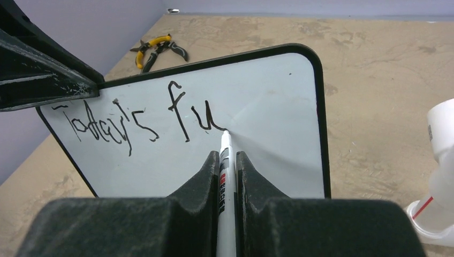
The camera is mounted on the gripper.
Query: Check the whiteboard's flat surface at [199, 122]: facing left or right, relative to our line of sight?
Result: left
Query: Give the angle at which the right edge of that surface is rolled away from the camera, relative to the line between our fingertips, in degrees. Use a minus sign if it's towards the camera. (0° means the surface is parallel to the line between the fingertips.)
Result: -16
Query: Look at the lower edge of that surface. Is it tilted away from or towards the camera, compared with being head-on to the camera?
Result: away
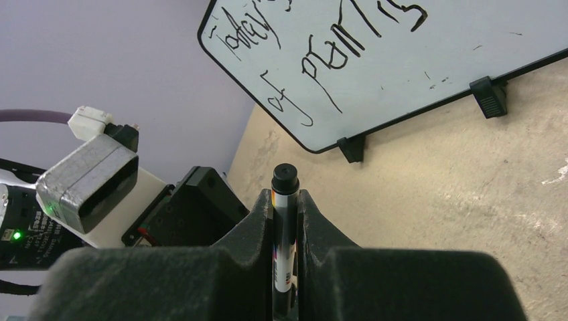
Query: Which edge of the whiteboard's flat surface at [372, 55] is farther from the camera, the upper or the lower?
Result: lower
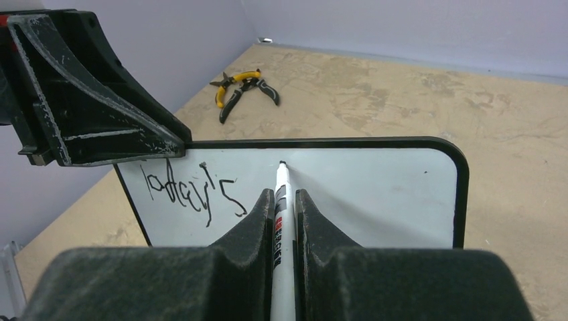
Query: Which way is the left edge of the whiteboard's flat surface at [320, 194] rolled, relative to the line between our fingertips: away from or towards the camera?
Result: away
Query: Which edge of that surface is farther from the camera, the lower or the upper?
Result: lower
